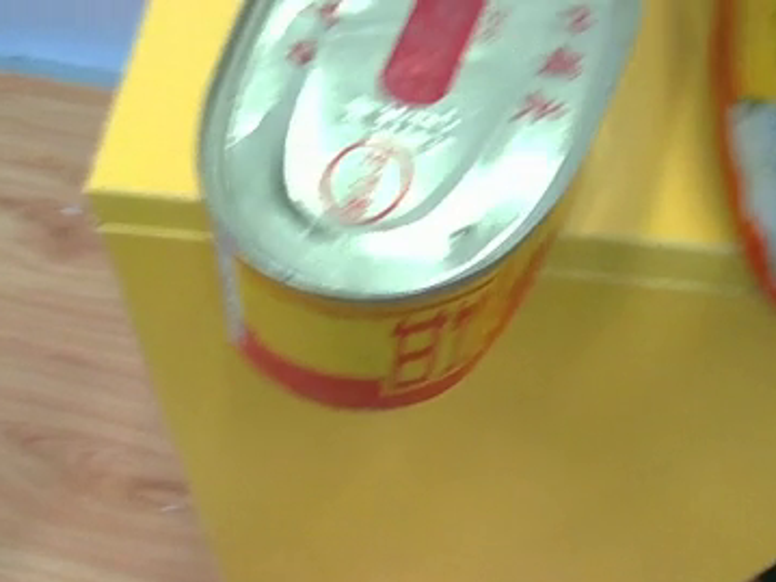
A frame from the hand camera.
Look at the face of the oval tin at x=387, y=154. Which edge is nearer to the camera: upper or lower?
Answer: the lower edge
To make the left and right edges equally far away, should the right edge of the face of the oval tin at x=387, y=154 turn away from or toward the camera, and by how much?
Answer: turn it toward the camera by 1°
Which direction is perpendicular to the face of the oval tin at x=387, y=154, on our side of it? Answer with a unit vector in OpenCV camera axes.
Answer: x=0.03, y=-0.57, z=-0.82
